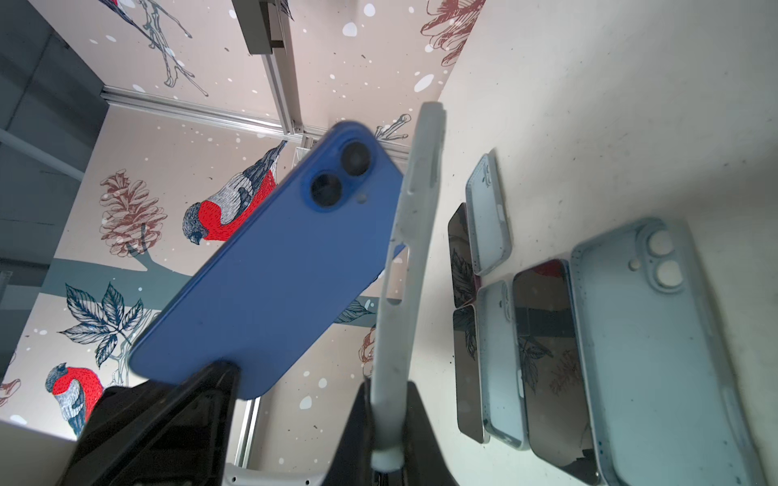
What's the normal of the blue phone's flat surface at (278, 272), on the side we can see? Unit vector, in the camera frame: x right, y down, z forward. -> (0.36, 0.44, -0.82)
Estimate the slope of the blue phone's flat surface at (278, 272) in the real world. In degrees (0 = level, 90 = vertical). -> 73°
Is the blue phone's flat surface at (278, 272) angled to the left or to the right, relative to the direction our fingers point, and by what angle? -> 20° to the right
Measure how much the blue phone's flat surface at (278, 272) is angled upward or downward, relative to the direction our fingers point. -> 1° downward
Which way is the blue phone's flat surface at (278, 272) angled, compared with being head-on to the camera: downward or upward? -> downward
